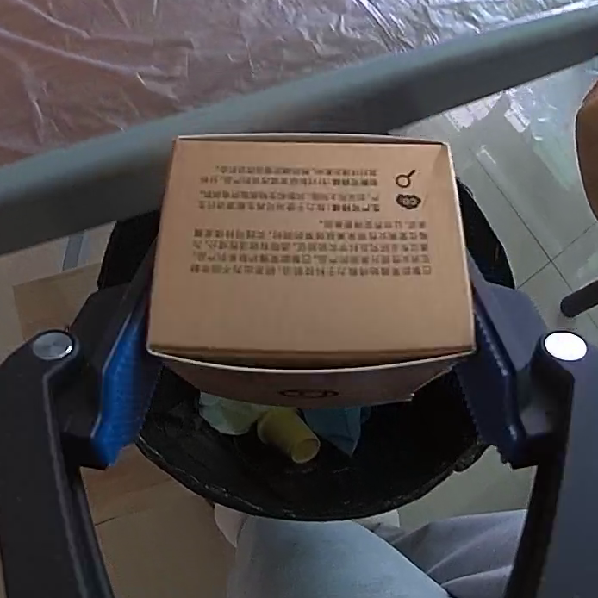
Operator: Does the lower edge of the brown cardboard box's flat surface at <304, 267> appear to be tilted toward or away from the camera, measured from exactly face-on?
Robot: Toward
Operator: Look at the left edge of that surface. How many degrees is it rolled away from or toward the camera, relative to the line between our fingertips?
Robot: 1 degree toward
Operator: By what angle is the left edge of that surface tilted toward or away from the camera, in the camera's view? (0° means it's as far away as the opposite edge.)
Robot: 2 degrees toward
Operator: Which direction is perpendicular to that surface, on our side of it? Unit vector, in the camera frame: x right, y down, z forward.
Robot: (0.03, -0.29, -0.96)
